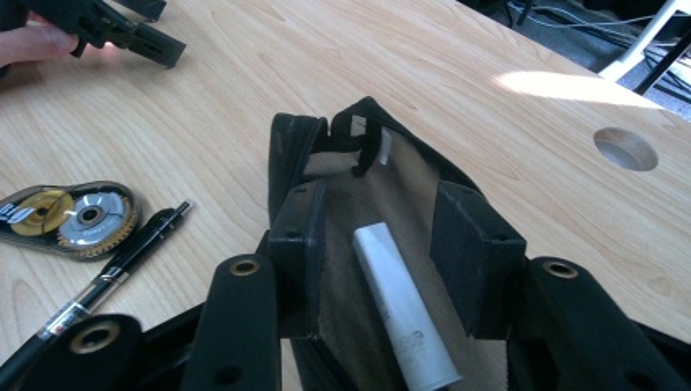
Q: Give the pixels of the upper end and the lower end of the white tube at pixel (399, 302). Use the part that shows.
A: (363, 226) and (440, 390)
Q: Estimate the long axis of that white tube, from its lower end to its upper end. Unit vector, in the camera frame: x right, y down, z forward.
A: (-0.32, -0.71, 0.62)
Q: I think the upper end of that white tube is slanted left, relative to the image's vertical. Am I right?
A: yes
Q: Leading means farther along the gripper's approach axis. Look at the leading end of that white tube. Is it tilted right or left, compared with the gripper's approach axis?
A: left
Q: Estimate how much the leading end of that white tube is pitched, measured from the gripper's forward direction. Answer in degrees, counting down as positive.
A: -31
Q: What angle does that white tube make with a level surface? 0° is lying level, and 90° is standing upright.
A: 6°
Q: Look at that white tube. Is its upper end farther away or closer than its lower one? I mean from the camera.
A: farther away
